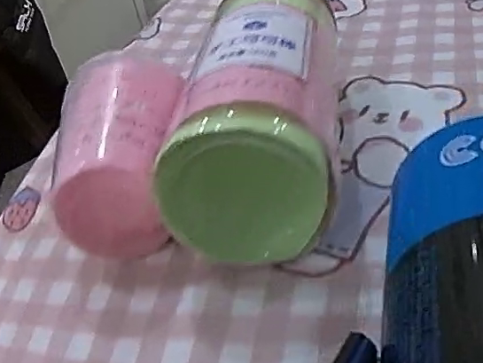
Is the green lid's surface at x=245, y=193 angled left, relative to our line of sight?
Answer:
yes
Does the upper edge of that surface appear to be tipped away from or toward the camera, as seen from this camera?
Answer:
toward the camera
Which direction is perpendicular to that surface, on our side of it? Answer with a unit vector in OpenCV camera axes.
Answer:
x=-0.15, y=0.62, z=-0.77
